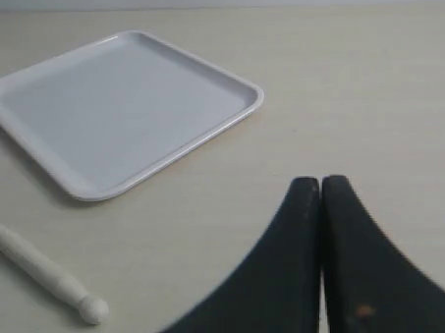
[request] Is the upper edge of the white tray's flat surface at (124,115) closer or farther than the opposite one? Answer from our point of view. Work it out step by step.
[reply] Normal (right, down, forward): (-0.13, -0.75, -0.65)
Result: Farther
